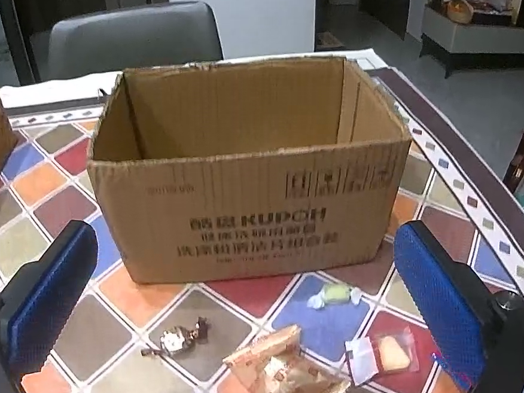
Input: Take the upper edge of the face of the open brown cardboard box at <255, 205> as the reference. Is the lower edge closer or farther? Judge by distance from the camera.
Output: farther
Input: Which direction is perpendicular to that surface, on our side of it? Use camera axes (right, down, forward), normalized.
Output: x=0.12, y=0.71, z=-0.69
